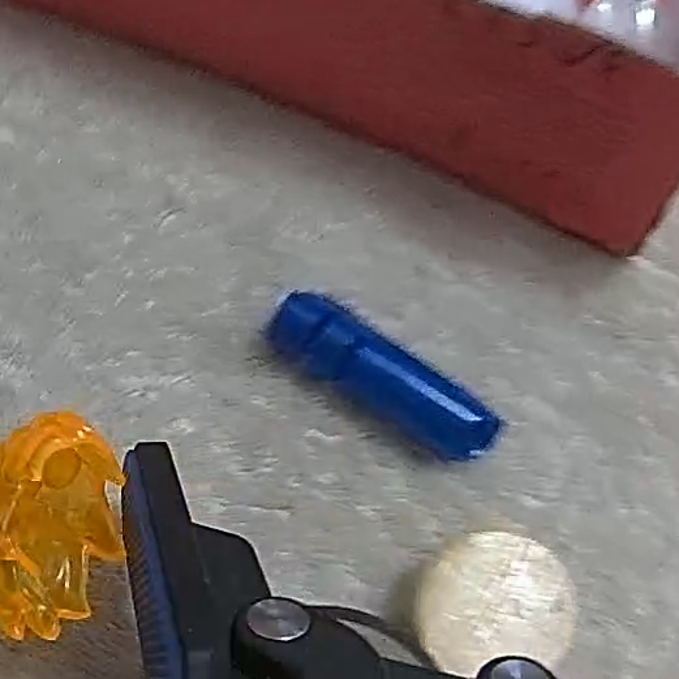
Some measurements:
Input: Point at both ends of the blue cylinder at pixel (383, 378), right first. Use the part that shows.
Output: (490, 447) and (275, 310)
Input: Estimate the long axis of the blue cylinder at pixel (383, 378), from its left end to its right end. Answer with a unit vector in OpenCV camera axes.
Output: [0.85, 0.52, -0.09]
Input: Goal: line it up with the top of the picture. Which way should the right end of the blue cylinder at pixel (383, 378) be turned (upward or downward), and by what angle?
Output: turn it 32 deg up
